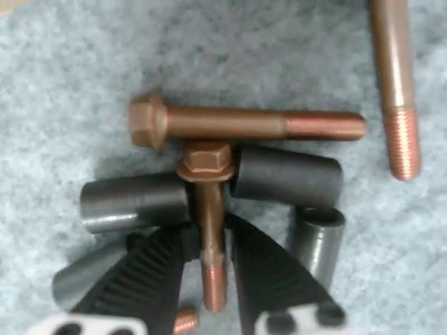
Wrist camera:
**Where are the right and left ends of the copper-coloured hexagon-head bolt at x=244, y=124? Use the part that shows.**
x=367, y=126 and x=128, y=122

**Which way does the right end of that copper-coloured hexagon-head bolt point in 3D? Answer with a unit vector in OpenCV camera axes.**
x=0.99, y=0.00, z=0.14

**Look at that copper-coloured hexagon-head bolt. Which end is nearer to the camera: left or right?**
left

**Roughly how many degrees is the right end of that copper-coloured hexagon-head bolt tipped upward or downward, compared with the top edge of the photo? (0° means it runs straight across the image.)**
1 deg down

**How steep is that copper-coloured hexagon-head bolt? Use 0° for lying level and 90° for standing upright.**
5 deg

